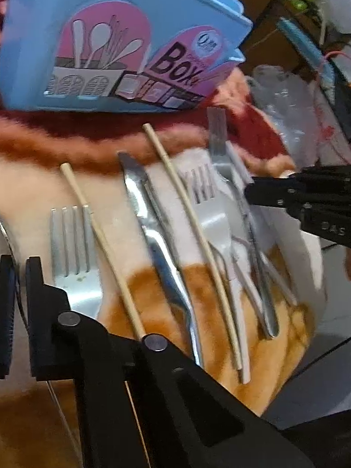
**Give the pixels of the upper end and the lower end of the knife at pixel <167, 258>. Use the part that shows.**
<121, 151> and <198, 368>

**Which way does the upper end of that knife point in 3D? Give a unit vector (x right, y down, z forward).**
[-0.39, -0.92, 0.04]

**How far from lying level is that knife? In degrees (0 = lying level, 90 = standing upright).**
3 deg

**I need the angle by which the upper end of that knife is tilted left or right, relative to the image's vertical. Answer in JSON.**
{"direction": "left", "degrees": 20}

